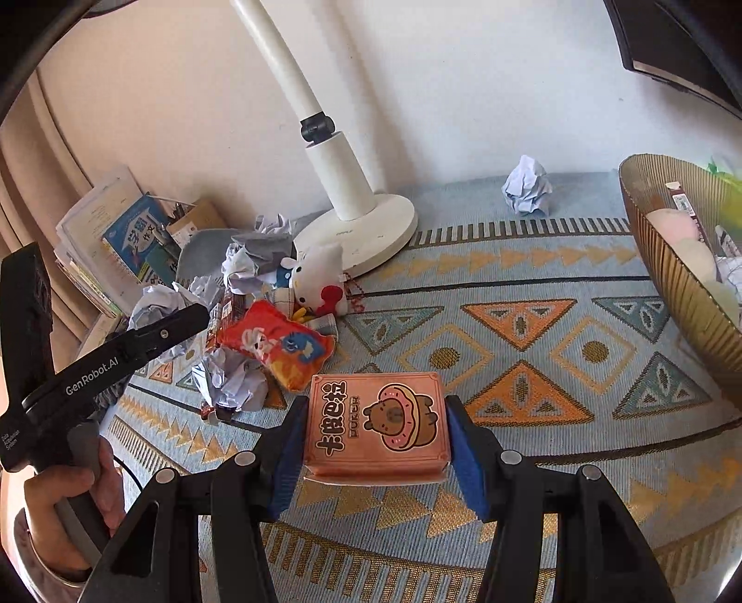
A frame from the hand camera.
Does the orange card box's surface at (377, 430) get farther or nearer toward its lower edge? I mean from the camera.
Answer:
Nearer
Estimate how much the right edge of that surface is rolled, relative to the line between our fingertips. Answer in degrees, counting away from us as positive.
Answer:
-6
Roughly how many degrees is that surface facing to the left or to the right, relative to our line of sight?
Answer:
To the left by 5°
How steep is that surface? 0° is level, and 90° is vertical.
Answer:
18°
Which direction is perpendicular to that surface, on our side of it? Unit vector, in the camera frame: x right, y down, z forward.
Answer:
x=-0.10, y=-0.61, z=-0.79
